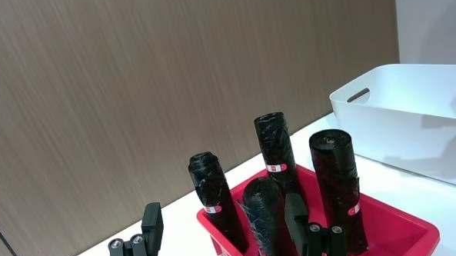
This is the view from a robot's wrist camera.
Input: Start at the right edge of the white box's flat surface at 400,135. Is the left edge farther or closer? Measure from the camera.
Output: Farther.
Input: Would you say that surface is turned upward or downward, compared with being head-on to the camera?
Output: Down.
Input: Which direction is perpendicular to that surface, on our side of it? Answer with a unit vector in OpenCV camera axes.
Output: (-0.79, 0.48, -0.37)
